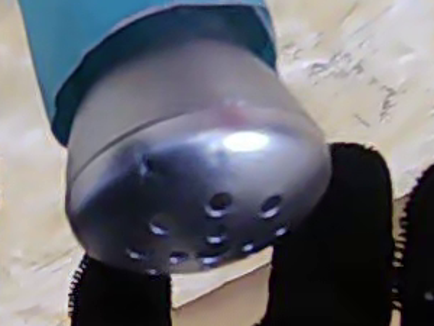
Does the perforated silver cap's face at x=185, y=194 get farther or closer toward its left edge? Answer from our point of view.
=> closer
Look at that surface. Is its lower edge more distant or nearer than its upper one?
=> more distant
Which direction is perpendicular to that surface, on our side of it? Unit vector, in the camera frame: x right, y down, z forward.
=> x=0.21, y=0.71, z=-0.67
